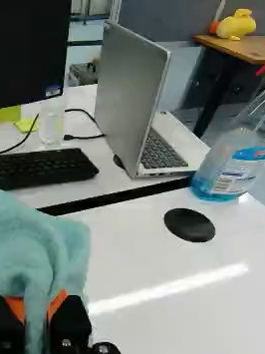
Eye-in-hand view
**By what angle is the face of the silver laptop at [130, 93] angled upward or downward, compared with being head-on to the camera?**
downward by 2 deg

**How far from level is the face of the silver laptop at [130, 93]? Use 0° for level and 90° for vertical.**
86 deg

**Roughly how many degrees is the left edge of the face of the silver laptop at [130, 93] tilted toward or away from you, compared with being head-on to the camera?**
away from me by 65 deg

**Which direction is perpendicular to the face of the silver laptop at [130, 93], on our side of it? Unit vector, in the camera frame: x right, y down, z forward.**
(-0.90, 0.08, -0.43)

